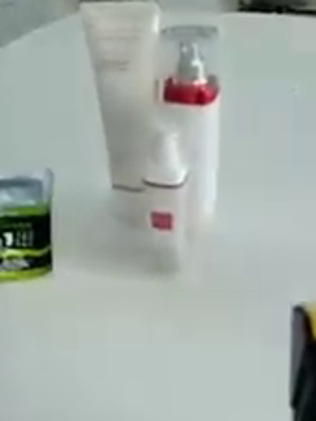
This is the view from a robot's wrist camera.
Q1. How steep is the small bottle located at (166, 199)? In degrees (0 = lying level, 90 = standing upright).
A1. 84°

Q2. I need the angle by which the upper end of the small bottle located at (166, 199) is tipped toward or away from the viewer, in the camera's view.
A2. 33° toward

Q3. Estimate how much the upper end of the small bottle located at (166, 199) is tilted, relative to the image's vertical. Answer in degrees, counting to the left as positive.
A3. 1

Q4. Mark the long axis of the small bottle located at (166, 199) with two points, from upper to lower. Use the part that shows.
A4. (164, 127) and (166, 270)

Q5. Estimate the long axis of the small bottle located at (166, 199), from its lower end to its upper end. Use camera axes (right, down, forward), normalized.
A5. x=-0.02, y=-0.84, z=-0.55

